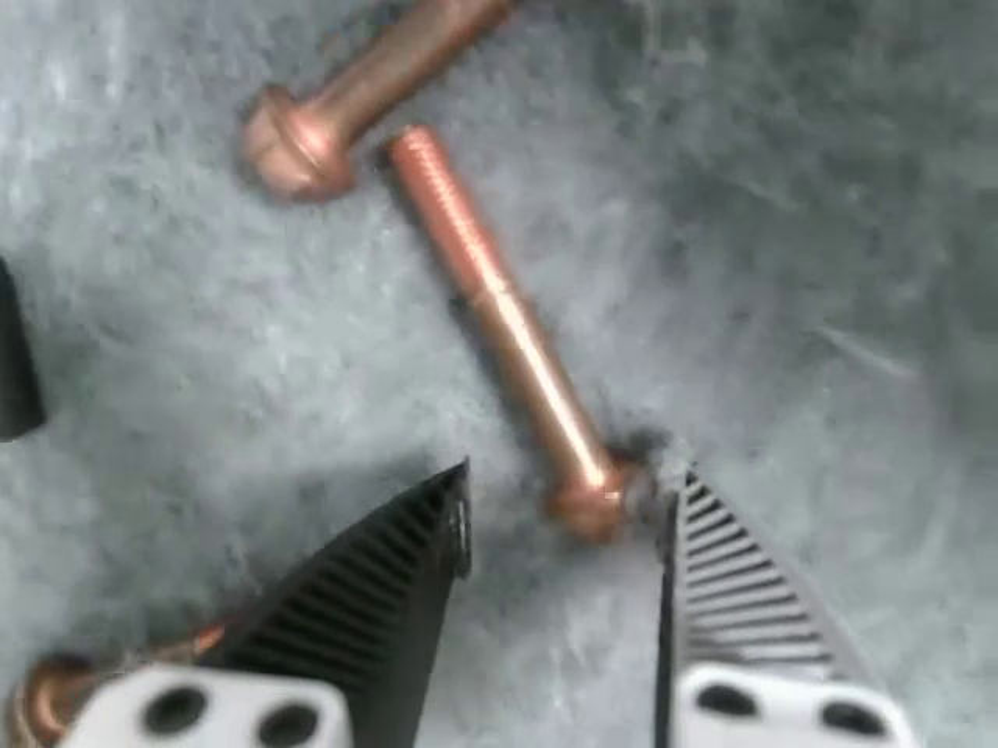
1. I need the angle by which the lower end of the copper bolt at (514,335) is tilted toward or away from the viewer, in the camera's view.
7 degrees away from the viewer
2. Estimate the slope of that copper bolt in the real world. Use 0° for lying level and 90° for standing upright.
2 degrees
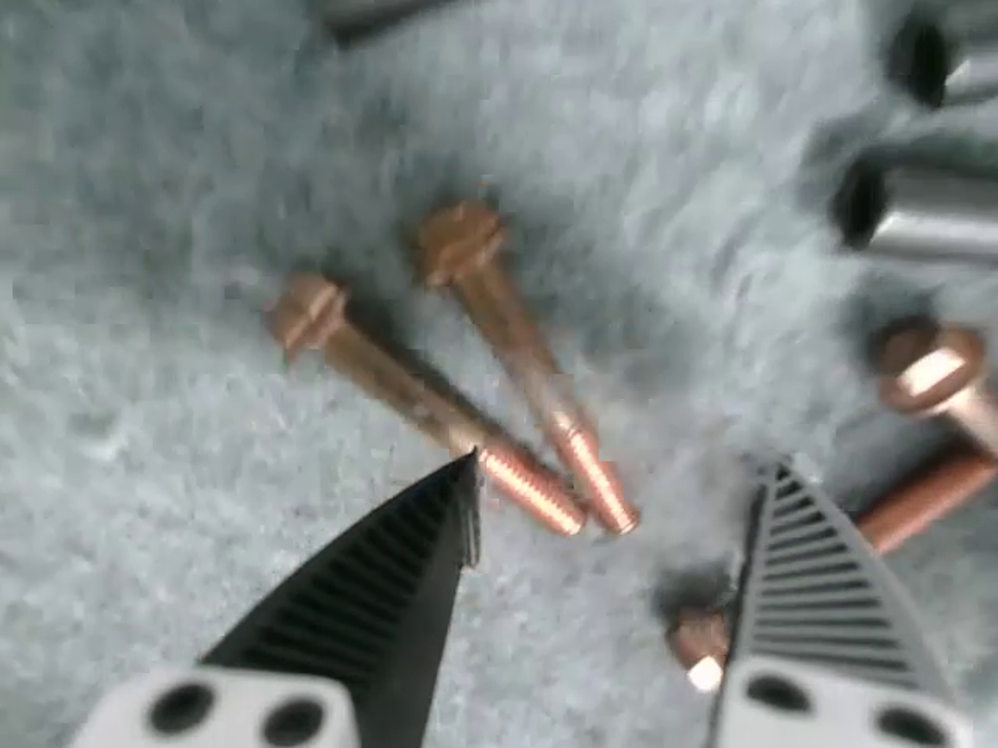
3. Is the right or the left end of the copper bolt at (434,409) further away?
the right end
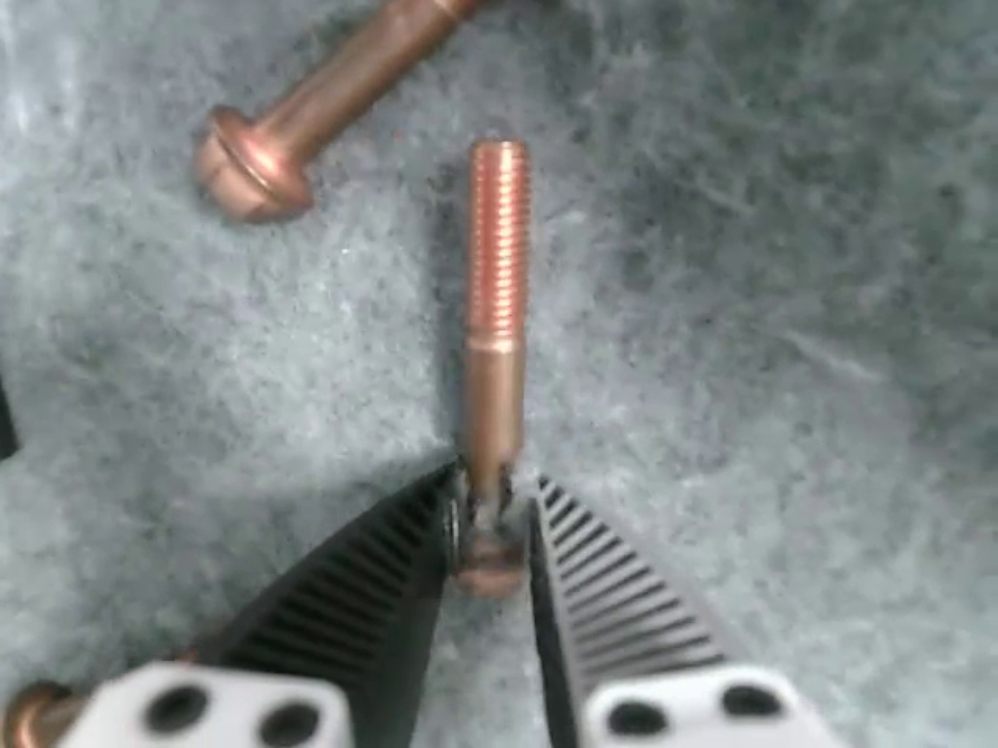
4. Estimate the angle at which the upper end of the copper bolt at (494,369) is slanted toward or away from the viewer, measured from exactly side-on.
20 degrees toward the viewer
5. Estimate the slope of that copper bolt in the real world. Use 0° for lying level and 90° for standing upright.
1 degree
